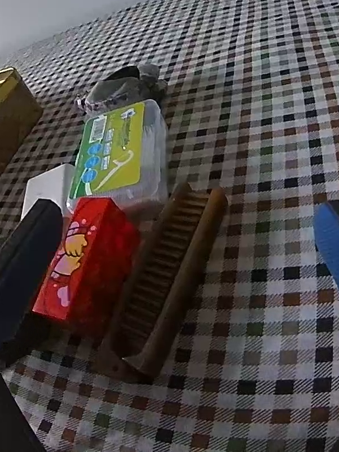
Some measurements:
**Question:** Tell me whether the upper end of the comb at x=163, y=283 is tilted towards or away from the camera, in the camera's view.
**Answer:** away

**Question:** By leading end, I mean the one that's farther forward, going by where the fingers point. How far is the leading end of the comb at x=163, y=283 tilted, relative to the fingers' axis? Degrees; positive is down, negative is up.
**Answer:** -30

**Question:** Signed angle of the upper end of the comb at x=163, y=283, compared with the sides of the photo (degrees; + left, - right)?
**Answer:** -25

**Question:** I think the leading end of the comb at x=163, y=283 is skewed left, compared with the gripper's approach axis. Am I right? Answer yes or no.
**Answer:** no

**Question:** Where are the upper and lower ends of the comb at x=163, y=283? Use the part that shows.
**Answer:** x=207, y=183 and x=117, y=379

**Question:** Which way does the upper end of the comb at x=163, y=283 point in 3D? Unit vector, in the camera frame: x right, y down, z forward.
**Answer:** (0.39, -0.84, 0.39)

